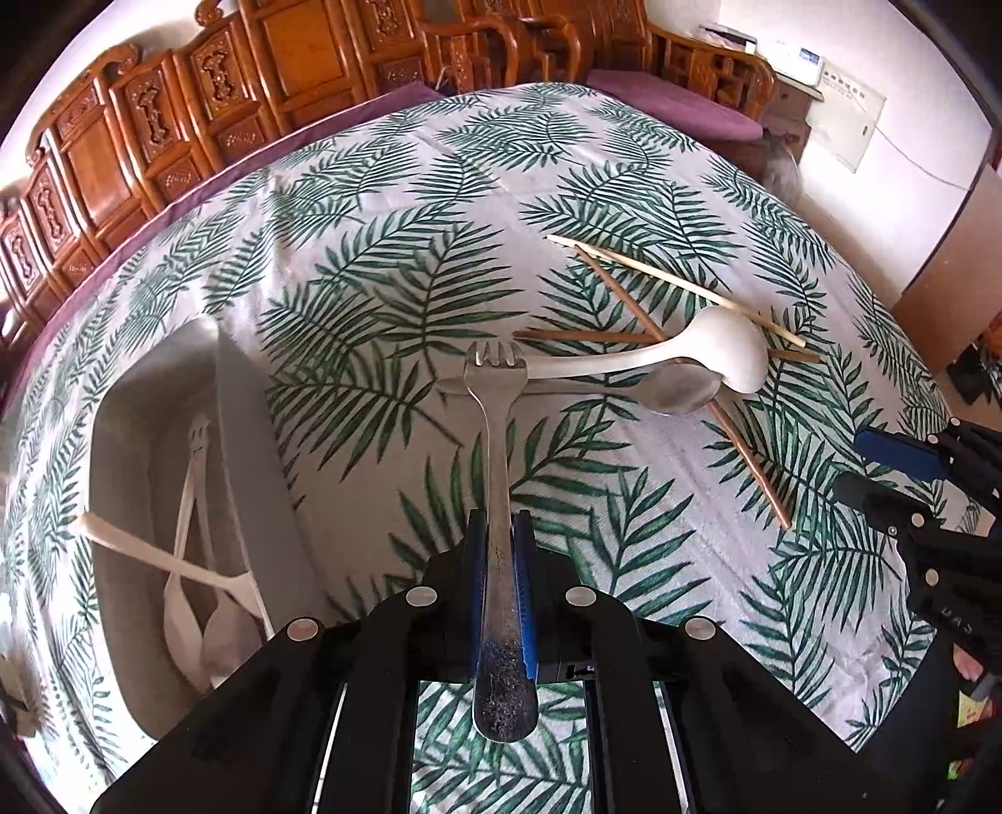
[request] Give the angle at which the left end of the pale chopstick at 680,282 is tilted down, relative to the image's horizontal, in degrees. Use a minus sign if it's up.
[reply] -23
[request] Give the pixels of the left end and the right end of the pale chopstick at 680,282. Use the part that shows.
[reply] 546,236 and 806,345
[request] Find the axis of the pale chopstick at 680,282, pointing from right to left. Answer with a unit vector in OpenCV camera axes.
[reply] [-0.89, -0.38, 0.26]
